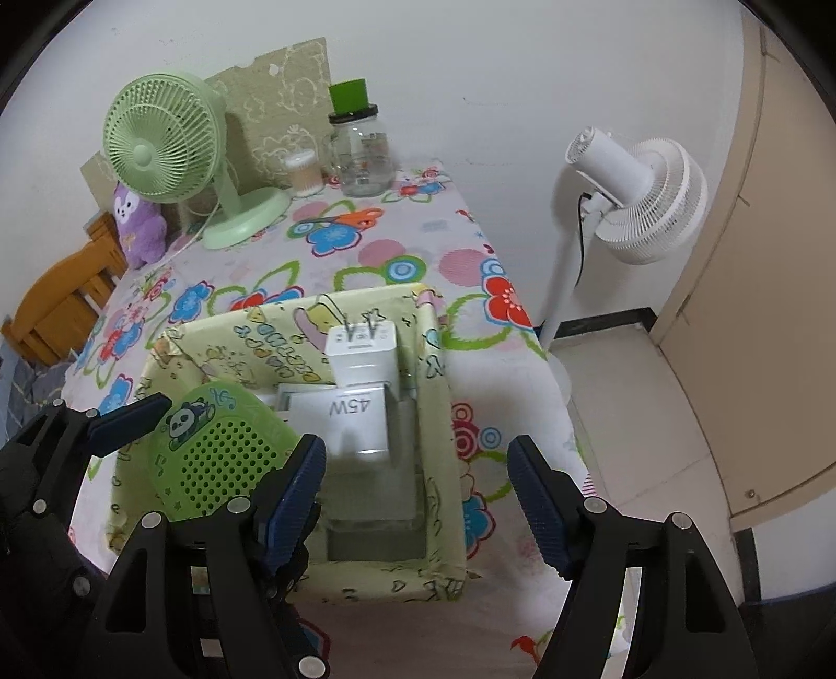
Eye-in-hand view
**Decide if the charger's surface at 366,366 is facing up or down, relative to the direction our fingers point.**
Down.

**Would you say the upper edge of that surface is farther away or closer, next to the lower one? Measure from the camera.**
Closer.

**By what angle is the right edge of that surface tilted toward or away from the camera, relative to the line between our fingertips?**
Away from the camera by 4°.

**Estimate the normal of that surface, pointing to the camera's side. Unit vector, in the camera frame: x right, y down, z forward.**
[0.08, 0.55, -0.83]

